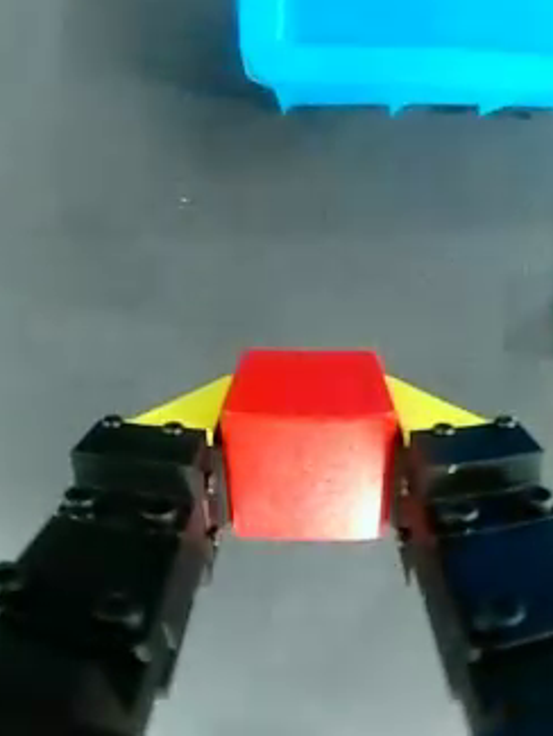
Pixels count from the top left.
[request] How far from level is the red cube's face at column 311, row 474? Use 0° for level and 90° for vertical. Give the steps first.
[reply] Normal (right, down, forward): [-0.07, 0.32, -0.94]
Up: [-0.03, 0.34, -0.94]
Result: 3 deg
